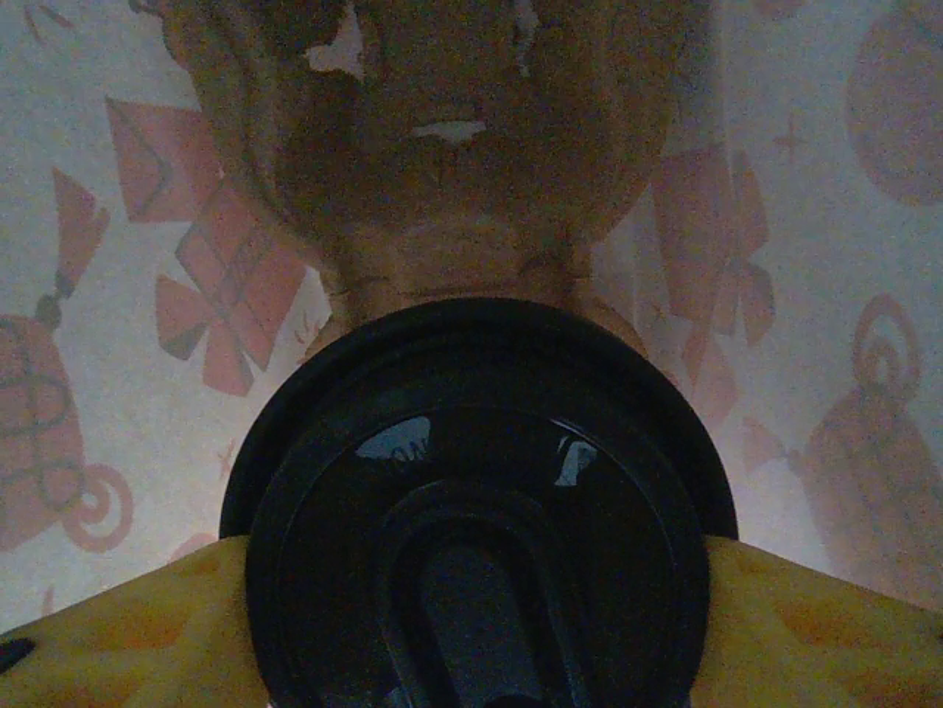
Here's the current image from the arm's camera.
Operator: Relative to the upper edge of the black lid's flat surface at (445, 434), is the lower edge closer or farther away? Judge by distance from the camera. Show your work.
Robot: Normal (right, down, forward): [0.00, 0.14, -0.99]
Result: farther away
